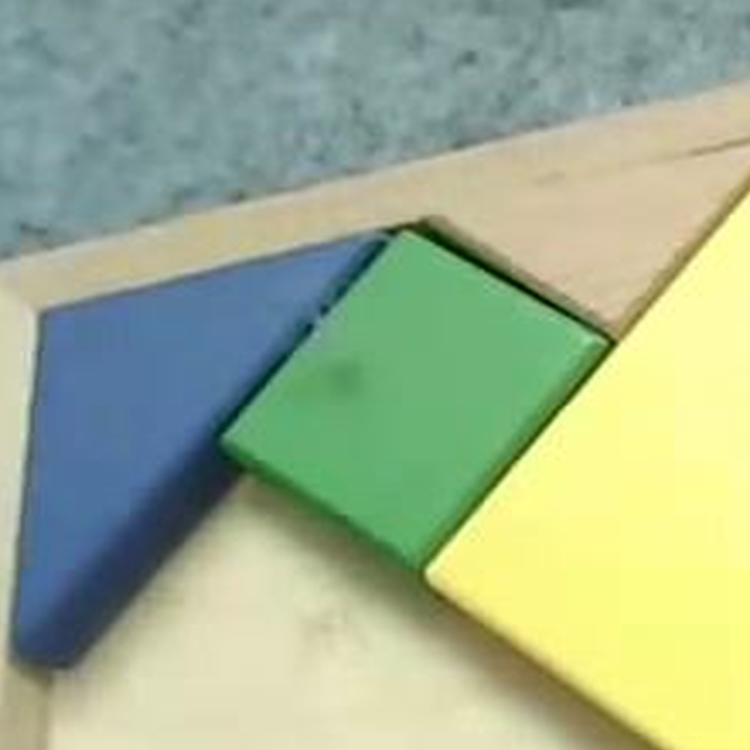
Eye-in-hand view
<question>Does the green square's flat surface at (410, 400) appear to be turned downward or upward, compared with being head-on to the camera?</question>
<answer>Up.</answer>
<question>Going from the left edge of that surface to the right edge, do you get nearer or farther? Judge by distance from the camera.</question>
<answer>Nearer.</answer>
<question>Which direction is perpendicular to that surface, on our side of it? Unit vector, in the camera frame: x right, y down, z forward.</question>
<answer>[-0.50, -0.51, -0.70]</answer>
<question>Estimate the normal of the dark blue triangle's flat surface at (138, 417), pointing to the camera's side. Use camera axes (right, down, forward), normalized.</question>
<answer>[-0.50, -0.51, -0.70]</answer>
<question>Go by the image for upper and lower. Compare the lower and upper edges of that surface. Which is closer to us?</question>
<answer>Lower.</answer>
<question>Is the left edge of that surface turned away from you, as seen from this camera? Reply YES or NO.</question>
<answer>YES</answer>
